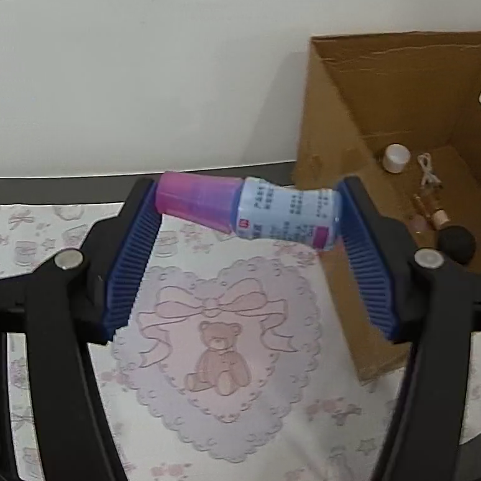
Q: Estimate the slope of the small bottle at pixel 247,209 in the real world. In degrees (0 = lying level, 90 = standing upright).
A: 4 degrees
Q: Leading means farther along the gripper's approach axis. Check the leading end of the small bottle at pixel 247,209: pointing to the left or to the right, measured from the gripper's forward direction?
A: left
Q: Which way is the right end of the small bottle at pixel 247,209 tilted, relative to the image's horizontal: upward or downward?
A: down
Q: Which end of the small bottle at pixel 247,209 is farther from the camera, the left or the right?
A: left
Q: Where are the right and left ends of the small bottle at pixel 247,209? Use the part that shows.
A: 339,225 and 156,189
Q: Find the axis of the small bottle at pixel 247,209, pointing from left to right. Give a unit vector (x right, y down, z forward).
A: [0.96, 0.21, -0.19]
